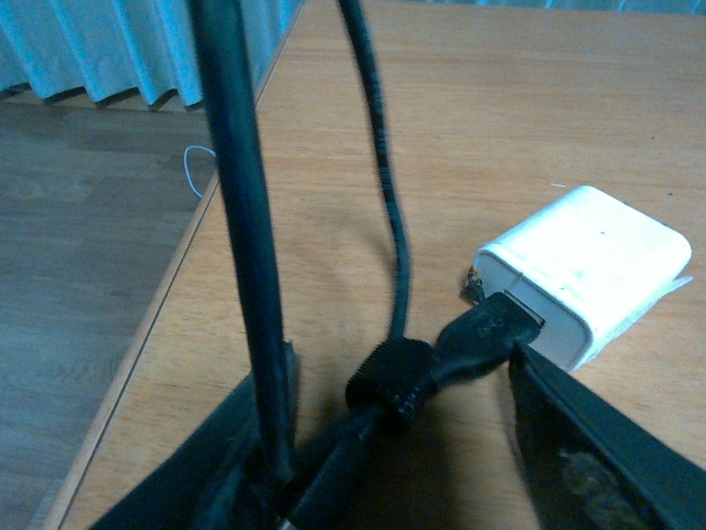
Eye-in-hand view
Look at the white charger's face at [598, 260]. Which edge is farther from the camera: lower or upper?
Upper.
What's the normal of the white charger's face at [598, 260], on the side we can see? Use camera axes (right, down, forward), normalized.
x=0.05, y=-0.68, z=-0.73
